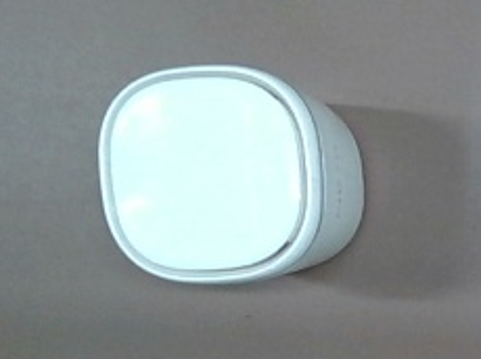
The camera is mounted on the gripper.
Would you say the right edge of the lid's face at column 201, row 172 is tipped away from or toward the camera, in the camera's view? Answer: toward the camera
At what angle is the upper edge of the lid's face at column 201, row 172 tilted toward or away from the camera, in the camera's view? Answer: away from the camera by 2 deg
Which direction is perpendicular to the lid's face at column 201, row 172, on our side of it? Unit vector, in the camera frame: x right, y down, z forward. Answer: [-0.39, -0.03, -0.92]
